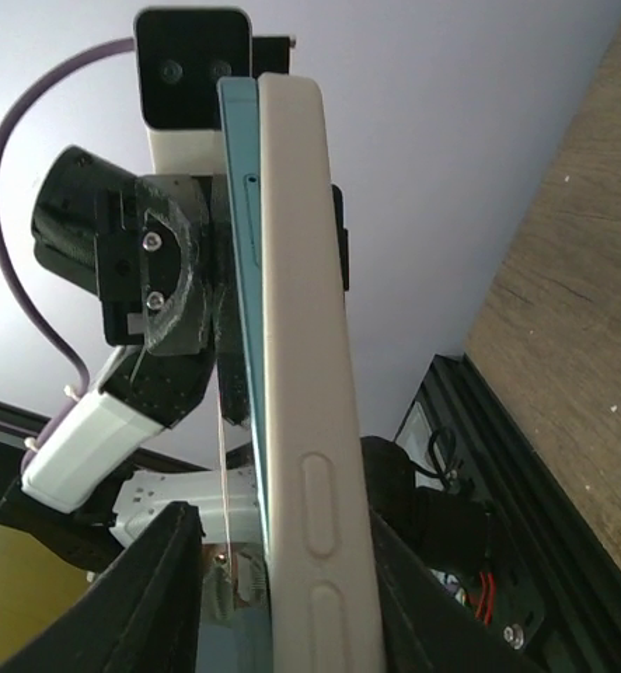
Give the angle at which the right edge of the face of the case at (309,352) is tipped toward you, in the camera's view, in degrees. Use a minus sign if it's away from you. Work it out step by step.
Normal (right, down, forward): [0.13, -0.46, -0.88]
Result: -8
